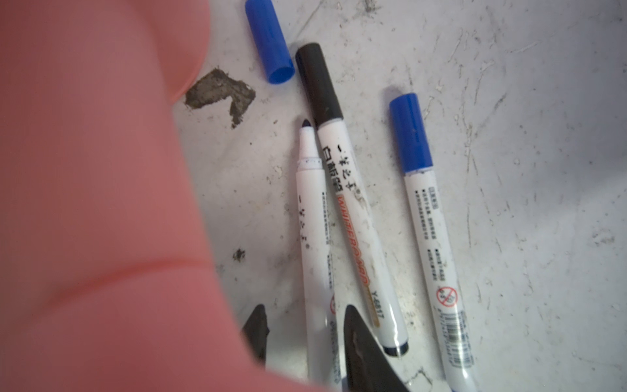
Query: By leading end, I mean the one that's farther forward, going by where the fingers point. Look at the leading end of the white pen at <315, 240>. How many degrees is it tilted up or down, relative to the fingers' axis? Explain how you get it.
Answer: Ends: upper <306, 119>; lower <326, 391>
Axis, lower to upper (right, down, forward): (-0.08, -1.00, -0.01)
Fingers: (-0.04, -0.46, 0.89)
Result: 63° up
